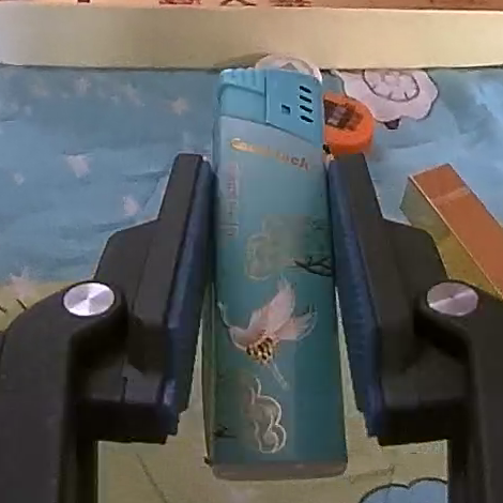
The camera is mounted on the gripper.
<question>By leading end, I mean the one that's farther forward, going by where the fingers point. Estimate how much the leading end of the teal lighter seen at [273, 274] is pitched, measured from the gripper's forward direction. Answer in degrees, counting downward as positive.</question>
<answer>-35</answer>
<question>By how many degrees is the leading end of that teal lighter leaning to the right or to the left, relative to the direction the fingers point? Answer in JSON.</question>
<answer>{"direction": "none", "degrees": 0}</answer>
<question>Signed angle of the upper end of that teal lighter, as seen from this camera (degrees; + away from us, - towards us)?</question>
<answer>18</answer>
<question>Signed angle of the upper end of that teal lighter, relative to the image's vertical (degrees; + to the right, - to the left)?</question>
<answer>-1</answer>
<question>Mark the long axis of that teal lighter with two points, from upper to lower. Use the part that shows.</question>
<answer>[270, 65] and [275, 479]</answer>
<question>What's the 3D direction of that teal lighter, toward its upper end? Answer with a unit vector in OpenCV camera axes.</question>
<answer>x=0.01, y=-0.95, z=0.31</answer>
